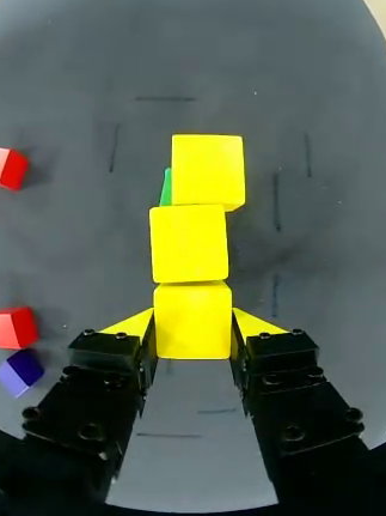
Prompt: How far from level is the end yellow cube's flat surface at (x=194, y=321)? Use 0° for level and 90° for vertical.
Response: 3°.

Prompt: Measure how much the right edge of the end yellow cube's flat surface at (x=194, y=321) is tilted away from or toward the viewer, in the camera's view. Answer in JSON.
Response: {"direction": "toward", "degrees": 2}

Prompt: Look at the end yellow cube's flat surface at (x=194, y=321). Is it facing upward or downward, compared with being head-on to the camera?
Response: Down.

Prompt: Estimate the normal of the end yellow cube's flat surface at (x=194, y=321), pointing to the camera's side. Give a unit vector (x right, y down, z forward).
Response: [-0.04, 0.07, -1.00]

